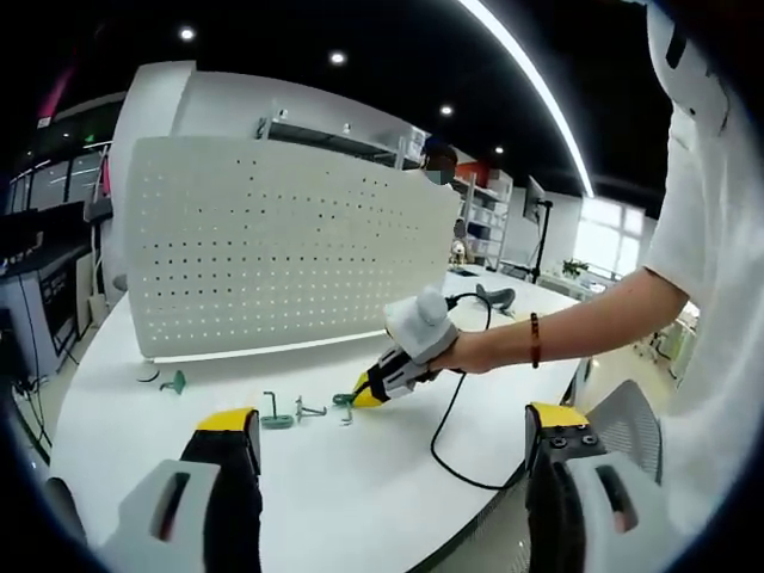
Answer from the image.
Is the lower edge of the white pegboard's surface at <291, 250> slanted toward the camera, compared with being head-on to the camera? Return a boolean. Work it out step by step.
Normal (right, down, forward): (0.58, 0.31, -0.75)
Result: false

